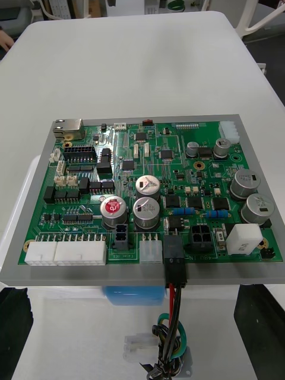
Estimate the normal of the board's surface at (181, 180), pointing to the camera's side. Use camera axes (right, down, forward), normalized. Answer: [-0.05, -0.60, -0.80]
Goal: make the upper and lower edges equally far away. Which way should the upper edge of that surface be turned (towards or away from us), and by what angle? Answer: turn it 39° towards us
